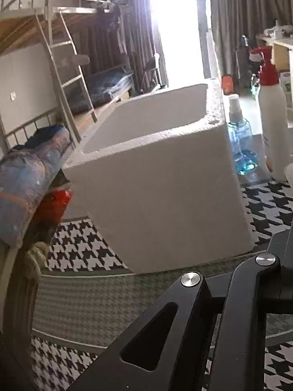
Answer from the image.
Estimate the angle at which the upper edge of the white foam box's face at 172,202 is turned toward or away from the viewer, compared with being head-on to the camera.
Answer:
41 degrees toward
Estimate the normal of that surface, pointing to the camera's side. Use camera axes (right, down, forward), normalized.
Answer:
[-0.16, 0.63, -0.76]
